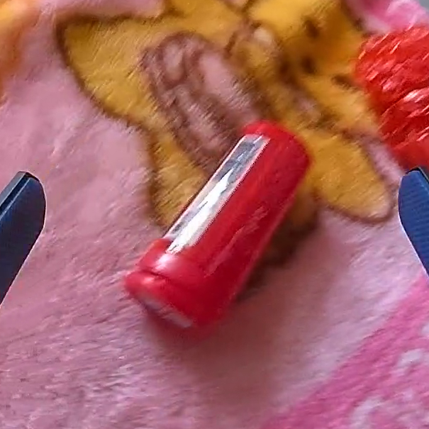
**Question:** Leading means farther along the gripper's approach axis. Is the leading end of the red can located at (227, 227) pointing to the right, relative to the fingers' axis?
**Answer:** yep

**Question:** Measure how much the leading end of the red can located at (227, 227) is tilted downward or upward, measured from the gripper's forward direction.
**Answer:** up by 22 degrees

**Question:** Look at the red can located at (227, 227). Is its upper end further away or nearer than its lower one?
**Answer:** further away

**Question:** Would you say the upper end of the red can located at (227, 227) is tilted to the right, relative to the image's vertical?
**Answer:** yep

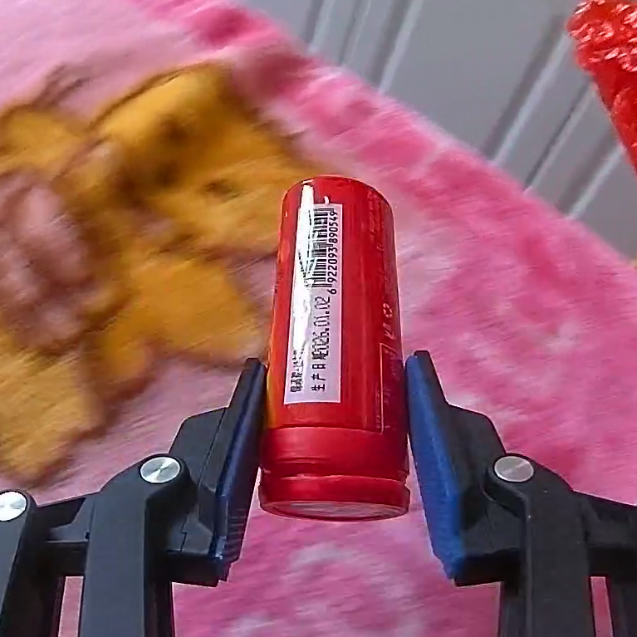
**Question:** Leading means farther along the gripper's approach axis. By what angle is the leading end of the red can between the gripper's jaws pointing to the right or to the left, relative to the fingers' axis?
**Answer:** right by 3 degrees

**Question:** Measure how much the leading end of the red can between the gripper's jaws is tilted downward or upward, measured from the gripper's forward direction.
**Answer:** up by 37 degrees

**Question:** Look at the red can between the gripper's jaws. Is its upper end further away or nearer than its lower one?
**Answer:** further away

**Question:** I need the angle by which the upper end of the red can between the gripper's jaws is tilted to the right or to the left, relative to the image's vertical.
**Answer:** right by 2 degrees

